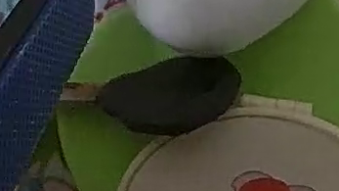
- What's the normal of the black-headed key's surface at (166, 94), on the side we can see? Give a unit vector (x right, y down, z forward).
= x=-0.37, y=-0.74, z=-0.56
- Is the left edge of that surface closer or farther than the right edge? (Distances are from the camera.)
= Farther.
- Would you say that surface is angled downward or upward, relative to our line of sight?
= Up.
